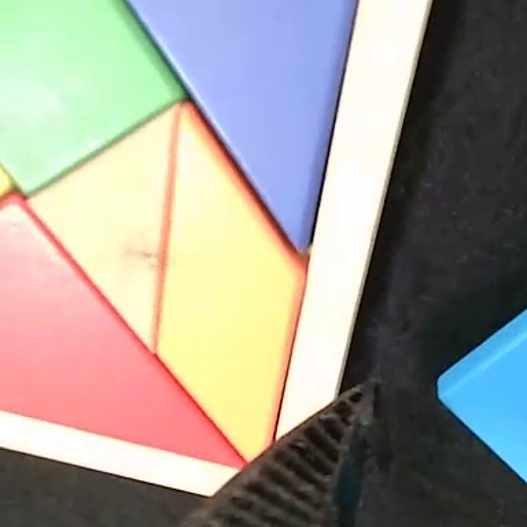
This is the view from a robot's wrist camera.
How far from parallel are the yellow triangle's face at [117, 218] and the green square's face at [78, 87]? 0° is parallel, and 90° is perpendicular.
0 degrees

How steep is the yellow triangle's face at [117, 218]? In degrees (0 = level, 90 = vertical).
2 degrees

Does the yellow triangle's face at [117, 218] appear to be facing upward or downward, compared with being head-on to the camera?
down

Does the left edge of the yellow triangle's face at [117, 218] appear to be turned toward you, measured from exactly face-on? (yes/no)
no

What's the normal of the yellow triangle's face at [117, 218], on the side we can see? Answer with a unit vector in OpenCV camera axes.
x=-0.28, y=0.31, z=-0.91

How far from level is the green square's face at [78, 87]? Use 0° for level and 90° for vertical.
3 degrees

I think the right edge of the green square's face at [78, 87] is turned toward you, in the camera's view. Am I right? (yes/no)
yes

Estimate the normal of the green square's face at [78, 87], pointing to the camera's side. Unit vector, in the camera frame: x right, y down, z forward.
x=-0.29, y=0.31, z=-0.91

